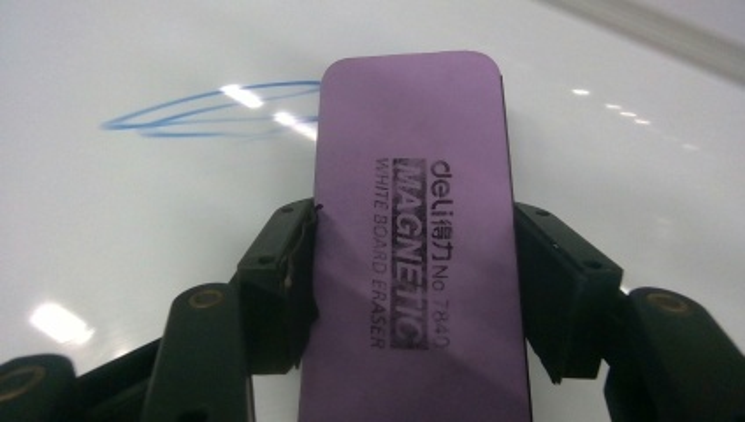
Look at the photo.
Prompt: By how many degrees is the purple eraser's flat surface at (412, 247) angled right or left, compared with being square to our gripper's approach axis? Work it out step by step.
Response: Normal (right, down, forward): [-0.10, -0.23, -0.97]
Fingers: [-0.01, -0.29, 0.96]
Result: 8° left.

